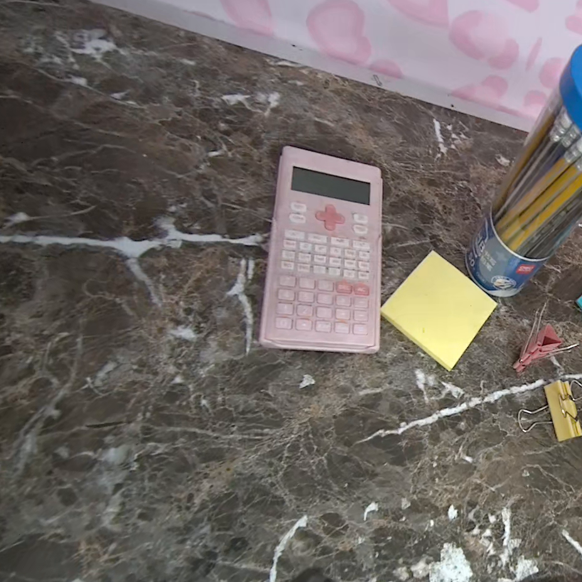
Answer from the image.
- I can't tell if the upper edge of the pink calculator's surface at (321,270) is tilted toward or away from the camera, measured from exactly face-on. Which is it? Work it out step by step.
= Normal (right, down, forward): (-0.03, -0.43, -0.90)
Result: away
